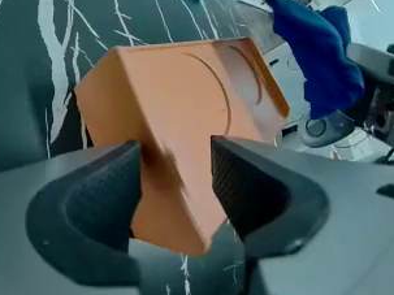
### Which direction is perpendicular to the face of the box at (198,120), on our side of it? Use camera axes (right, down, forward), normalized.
[0.72, -0.21, -0.66]

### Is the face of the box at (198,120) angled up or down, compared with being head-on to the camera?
up

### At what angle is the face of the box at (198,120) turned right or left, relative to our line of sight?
49° right

